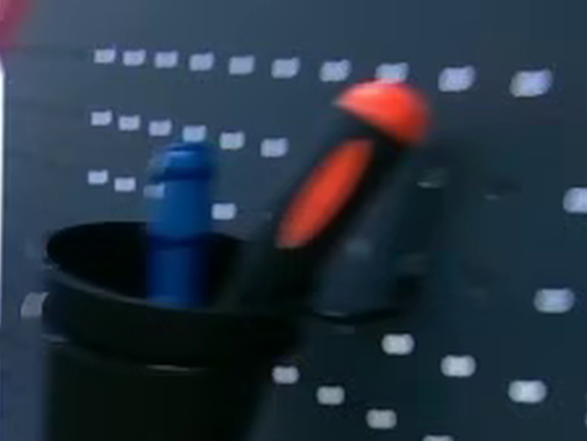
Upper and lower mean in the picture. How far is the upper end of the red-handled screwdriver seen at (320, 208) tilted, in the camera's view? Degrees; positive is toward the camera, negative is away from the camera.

7

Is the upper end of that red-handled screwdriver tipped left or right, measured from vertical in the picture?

right

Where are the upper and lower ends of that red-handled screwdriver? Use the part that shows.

(404, 84) and (245, 317)

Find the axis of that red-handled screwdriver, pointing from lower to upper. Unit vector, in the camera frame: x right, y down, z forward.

(0.53, -0.84, -0.14)

